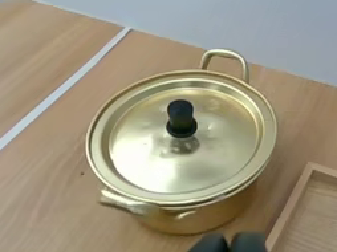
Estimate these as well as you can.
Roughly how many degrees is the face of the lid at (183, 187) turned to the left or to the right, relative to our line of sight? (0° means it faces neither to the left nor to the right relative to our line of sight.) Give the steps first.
Normal (right, down, forward): x=-0.17, y=-0.71, z=-0.68
Result: 11° to the left
